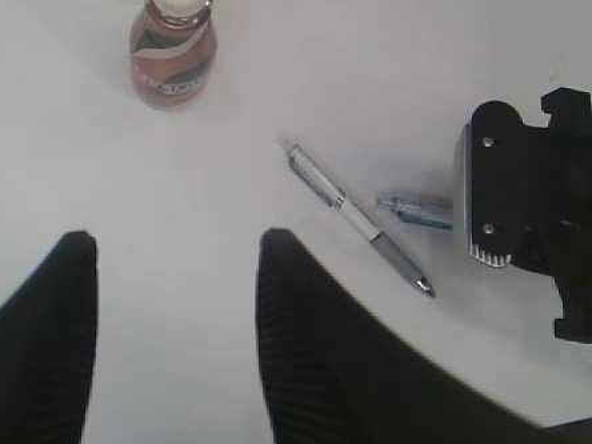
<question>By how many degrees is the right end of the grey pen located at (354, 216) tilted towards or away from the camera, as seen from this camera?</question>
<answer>away by 7°</answer>
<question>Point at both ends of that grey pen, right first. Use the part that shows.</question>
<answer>(436, 296) and (281, 145)</answer>
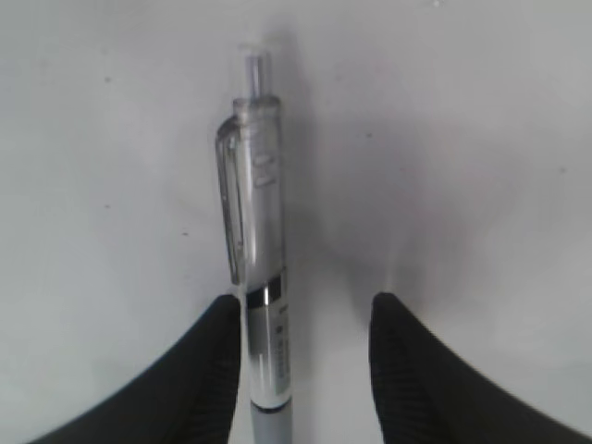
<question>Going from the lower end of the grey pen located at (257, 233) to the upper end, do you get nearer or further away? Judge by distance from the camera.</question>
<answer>nearer</answer>
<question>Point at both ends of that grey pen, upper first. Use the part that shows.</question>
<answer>(243, 48) and (272, 427)</answer>
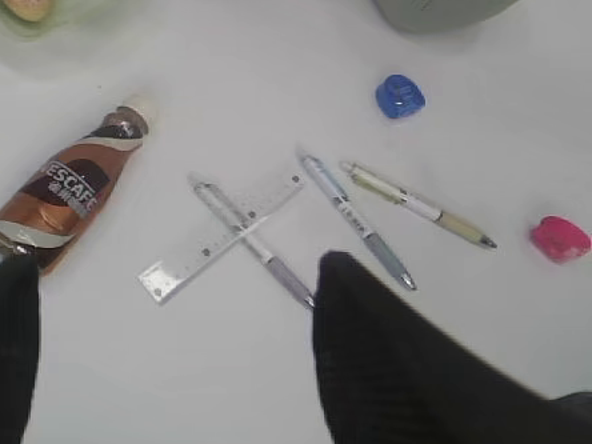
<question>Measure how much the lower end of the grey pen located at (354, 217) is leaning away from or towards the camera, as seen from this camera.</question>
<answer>0°</answer>
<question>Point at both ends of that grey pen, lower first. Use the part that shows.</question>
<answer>(413, 290) and (300, 150)</answer>
